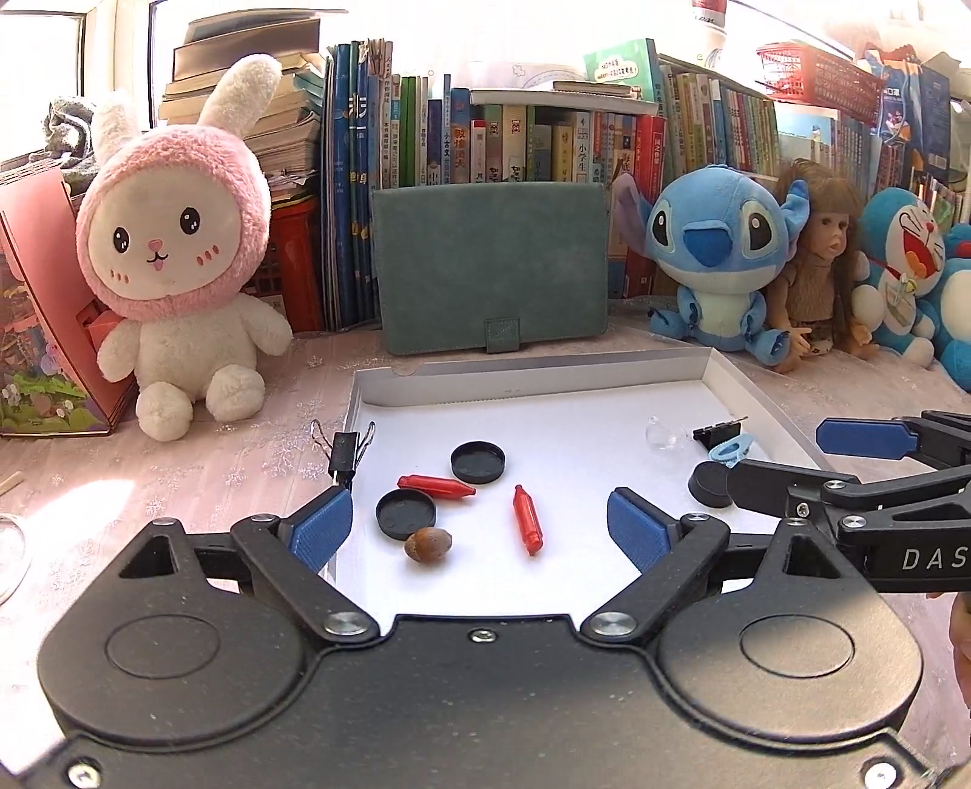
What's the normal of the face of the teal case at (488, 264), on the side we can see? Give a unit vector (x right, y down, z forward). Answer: [0.19, 0.34, -0.92]
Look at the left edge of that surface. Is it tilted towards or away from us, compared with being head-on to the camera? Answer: towards
